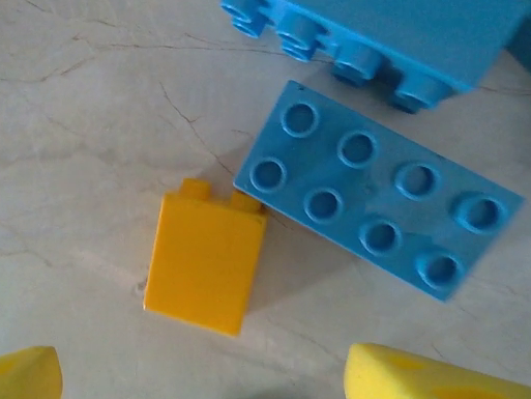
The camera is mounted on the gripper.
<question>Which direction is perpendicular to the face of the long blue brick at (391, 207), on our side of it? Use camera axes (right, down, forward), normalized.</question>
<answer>[-0.05, 0.10, -0.99]</answer>
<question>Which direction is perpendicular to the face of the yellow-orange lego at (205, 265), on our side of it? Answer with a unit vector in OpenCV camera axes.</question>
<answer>[-0.08, 0.10, -0.99]</answer>
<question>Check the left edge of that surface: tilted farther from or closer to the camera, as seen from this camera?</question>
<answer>Farther</answer>
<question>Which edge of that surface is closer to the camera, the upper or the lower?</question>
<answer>Upper</answer>
